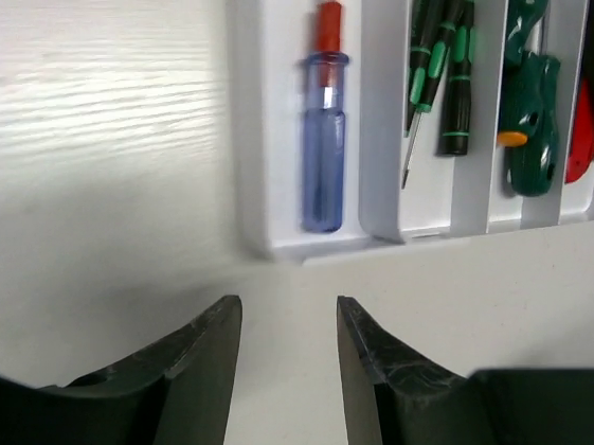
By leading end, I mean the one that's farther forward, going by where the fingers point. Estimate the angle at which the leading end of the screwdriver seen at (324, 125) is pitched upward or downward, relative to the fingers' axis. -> Upward by 54 deg
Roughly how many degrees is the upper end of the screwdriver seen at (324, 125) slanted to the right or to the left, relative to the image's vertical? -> To the right by 1 deg
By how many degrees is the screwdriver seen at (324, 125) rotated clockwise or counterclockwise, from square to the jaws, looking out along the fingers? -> Clockwise by 1 deg
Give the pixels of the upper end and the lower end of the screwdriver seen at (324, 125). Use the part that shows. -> (327, 0) and (322, 232)
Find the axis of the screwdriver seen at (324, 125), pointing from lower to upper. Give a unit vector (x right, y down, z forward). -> x=0.01, y=-0.98, z=-0.17
